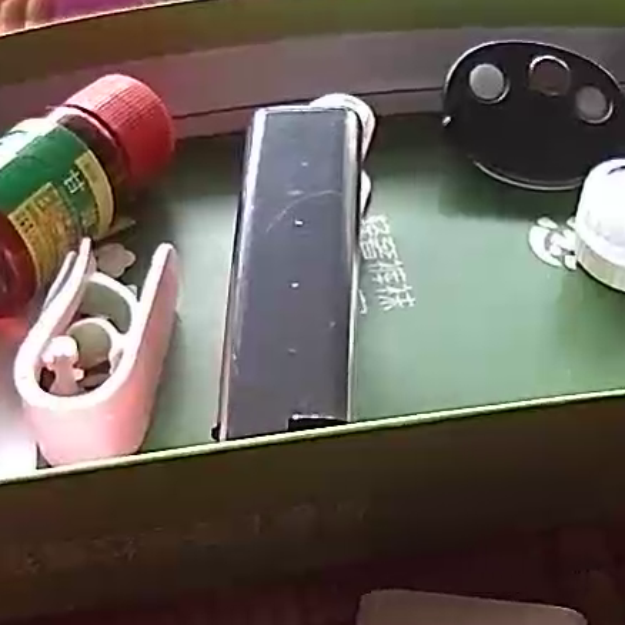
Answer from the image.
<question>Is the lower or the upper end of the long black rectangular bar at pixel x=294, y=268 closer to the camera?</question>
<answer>Lower</answer>
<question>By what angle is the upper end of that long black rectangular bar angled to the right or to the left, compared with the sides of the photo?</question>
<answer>Right by 4°</answer>
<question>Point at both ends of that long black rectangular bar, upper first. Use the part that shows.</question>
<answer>x=309, y=91 and x=284, y=446</answer>
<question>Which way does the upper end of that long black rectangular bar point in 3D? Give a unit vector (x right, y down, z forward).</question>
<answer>[0.04, -0.88, 0.48]</answer>
